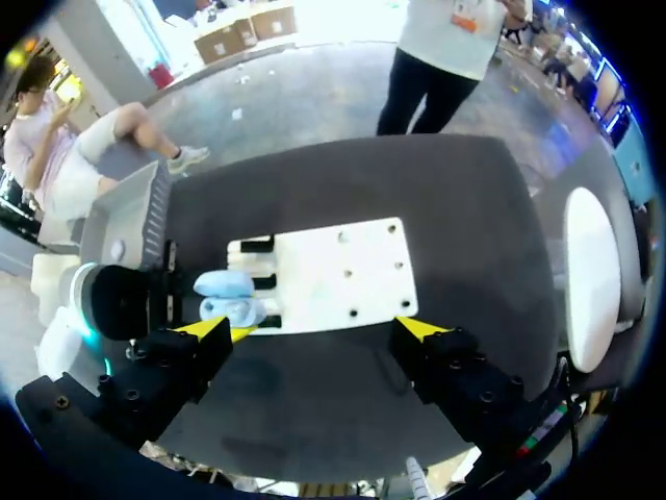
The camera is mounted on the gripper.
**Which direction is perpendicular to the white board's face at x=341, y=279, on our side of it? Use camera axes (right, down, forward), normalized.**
x=-0.07, y=-0.25, z=-0.96

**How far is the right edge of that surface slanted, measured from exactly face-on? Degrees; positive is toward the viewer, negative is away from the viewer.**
2

